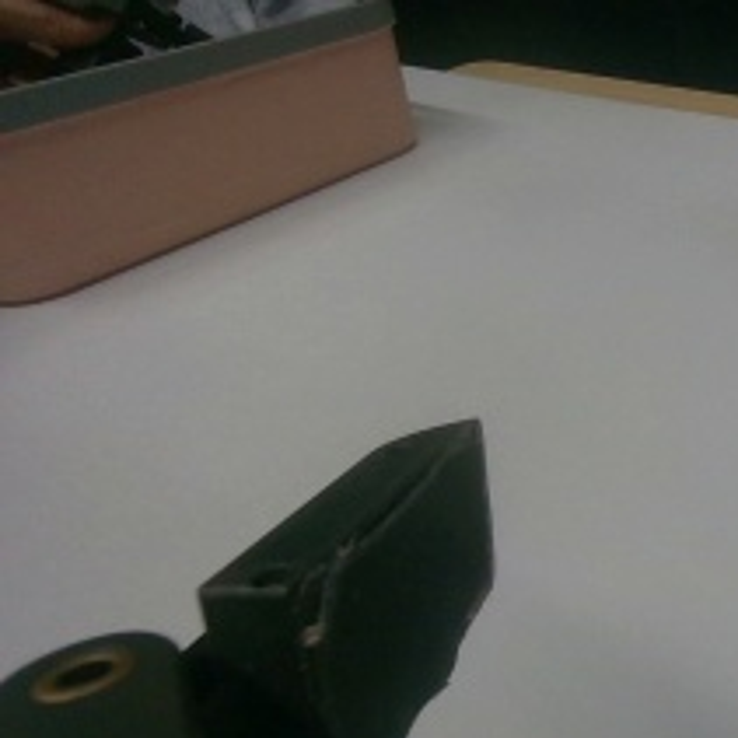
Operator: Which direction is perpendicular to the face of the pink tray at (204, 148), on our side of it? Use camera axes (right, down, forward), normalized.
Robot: x=0.58, y=0.35, z=-0.74
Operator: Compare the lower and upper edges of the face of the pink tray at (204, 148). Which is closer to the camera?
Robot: upper
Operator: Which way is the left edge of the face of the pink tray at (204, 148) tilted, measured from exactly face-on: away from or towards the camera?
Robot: towards
